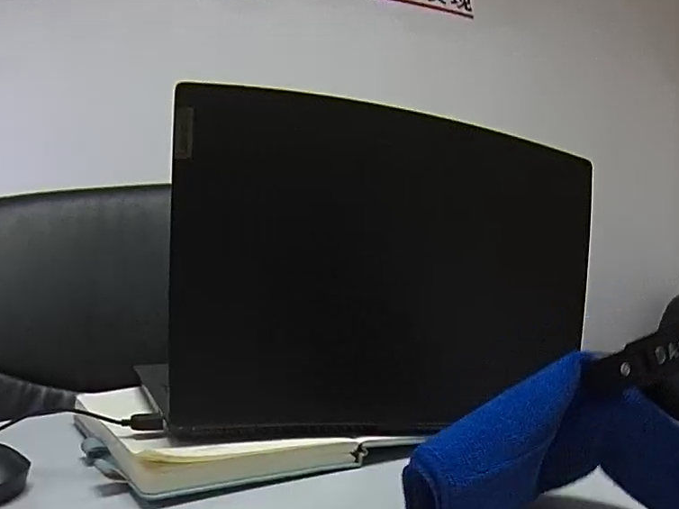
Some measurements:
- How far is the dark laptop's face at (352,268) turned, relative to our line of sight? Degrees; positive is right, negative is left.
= 24
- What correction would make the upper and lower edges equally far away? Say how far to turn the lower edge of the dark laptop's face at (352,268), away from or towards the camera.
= Turn it towards the camera by 1 degree
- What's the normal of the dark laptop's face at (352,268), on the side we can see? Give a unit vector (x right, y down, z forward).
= (0.39, 0.00, -0.92)
